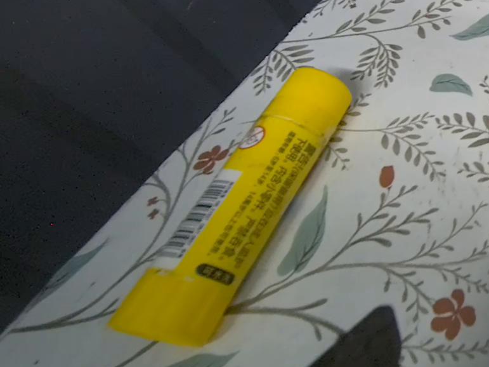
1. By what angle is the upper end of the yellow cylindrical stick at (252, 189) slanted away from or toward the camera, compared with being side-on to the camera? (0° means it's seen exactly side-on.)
away from the camera by 15 degrees
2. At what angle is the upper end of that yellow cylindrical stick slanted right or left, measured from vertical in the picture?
right by 34 degrees
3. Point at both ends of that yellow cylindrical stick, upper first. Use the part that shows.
(330, 75) and (149, 339)
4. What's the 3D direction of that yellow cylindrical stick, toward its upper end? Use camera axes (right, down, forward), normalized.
(0.47, -0.85, 0.25)
